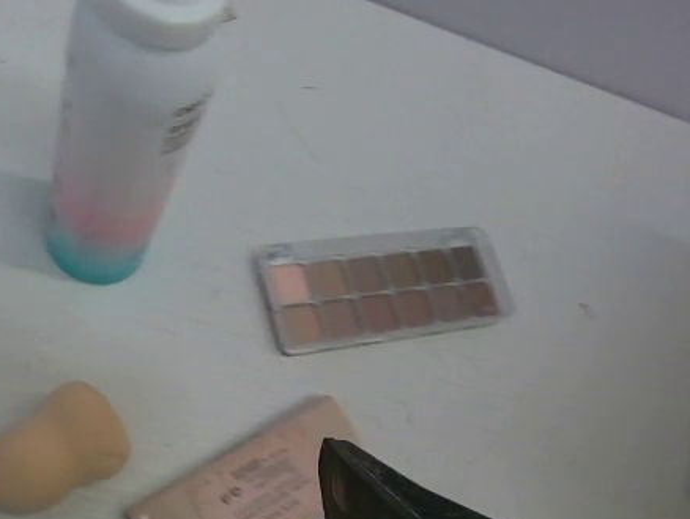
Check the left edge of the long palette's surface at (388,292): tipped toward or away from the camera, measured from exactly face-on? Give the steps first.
Normal (right, down, forward): [0.46, -0.45, -0.76]
Result: Toward.

